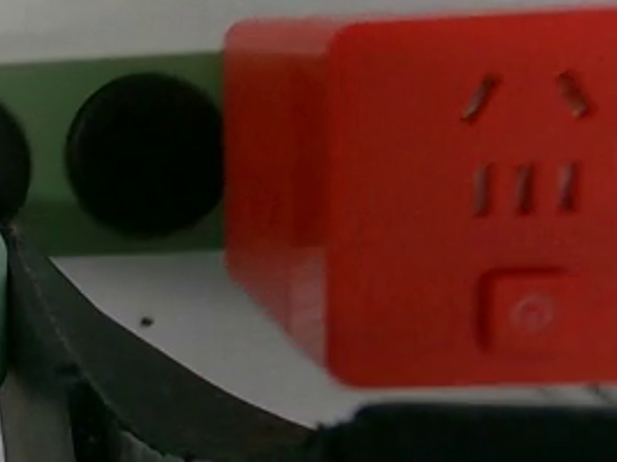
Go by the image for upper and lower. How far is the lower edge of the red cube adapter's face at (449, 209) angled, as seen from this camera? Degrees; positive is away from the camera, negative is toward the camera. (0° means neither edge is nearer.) 5
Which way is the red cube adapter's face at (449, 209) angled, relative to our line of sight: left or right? Right.
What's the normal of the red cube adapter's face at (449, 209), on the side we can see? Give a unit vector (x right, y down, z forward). [0.30, 0.10, -0.95]
